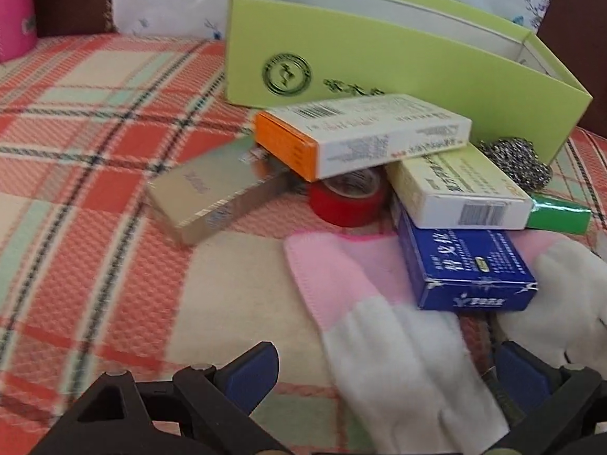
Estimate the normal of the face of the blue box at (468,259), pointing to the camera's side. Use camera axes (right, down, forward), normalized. [0.06, -0.82, -0.56]
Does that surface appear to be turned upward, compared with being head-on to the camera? Yep.
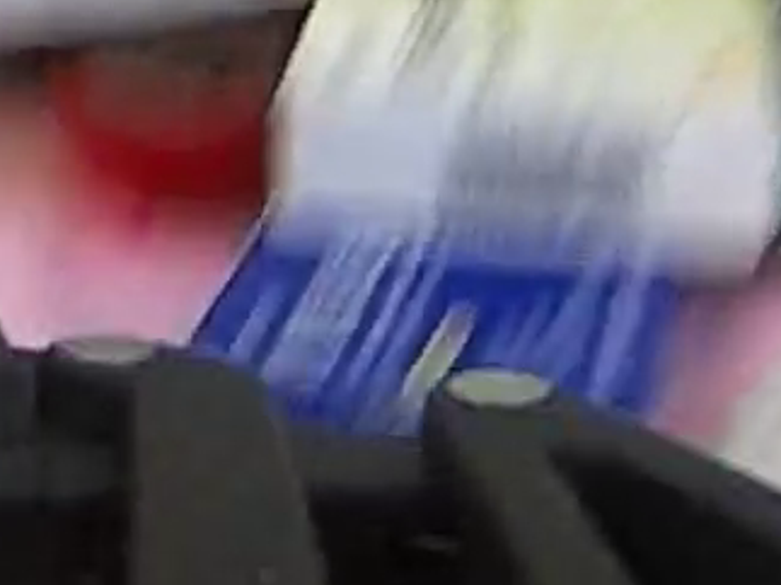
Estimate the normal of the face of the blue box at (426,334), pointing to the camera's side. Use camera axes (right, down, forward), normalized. [0.05, -0.83, -0.56]
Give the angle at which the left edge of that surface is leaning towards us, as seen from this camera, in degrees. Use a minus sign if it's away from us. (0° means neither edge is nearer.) 6
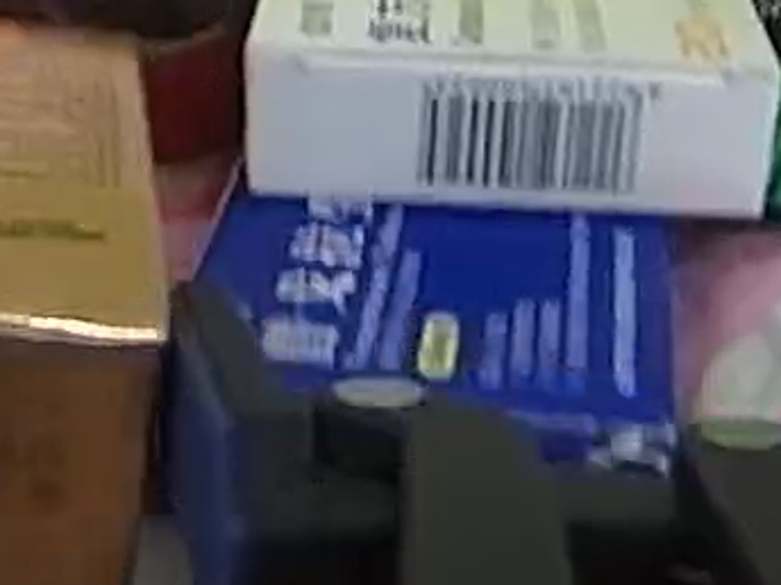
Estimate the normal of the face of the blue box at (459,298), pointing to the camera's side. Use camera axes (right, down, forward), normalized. [0.11, -0.81, -0.57]
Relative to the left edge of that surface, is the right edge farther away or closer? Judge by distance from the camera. Farther away.
